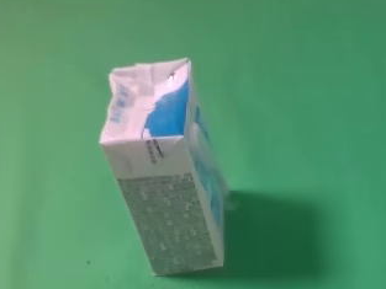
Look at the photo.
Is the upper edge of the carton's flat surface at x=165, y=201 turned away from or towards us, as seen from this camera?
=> Towards.
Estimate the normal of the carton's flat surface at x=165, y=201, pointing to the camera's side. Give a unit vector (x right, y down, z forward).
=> x=-0.01, y=0.67, z=-0.74
